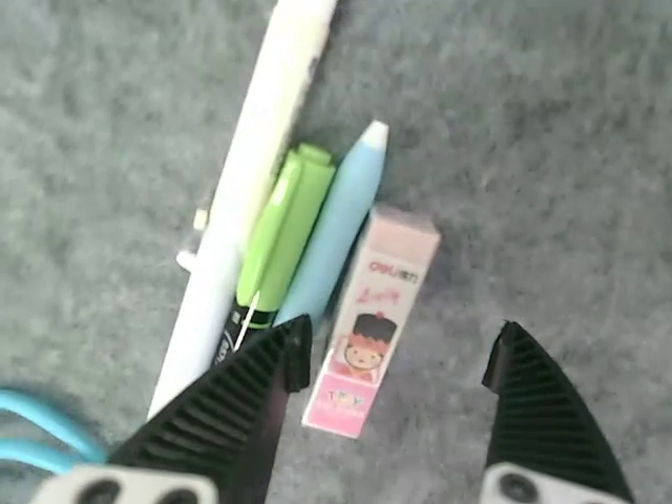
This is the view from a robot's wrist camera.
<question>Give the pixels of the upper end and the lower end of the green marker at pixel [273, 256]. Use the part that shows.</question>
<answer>[319, 148] and [225, 367]</answer>
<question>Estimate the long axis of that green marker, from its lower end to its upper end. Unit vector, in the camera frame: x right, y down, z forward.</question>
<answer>x=0.41, y=-0.87, z=-0.28</answer>
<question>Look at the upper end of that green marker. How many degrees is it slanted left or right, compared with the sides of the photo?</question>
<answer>23° right</answer>
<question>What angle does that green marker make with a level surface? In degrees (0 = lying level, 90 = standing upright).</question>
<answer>3°</answer>
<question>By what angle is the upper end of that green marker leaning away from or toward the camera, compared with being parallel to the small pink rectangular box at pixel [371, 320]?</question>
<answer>0°</answer>
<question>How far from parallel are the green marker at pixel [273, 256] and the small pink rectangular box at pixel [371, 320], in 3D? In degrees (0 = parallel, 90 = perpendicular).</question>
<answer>7°</answer>
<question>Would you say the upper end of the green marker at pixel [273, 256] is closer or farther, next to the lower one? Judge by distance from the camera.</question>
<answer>Closer</answer>
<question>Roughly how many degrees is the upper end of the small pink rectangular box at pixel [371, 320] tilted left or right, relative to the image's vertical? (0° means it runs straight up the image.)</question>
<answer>20° right</answer>
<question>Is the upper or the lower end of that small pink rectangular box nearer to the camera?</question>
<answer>The upper end</answer>
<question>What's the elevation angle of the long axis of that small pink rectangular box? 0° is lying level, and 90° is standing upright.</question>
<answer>3°</answer>
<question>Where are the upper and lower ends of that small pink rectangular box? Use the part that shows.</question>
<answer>[411, 211] and [329, 436]</answer>
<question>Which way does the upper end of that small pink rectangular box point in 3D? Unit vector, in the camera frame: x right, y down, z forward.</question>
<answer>x=0.29, y=-0.91, z=-0.29</answer>
